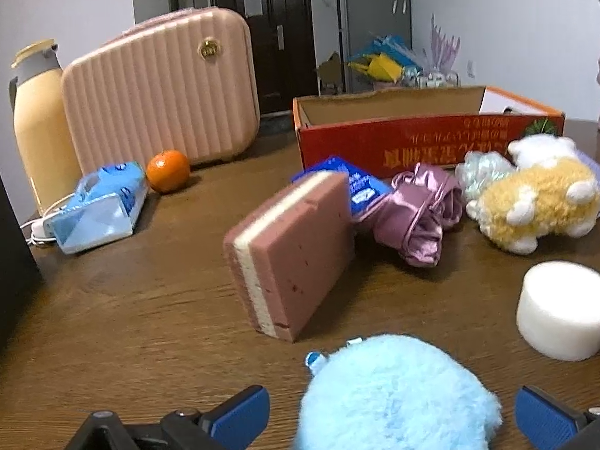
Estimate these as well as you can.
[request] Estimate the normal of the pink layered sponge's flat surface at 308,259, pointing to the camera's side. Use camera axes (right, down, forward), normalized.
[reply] x=0.84, y=0.10, z=-0.53
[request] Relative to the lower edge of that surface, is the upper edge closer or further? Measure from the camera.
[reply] closer
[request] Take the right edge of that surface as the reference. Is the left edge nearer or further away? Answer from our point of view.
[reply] nearer
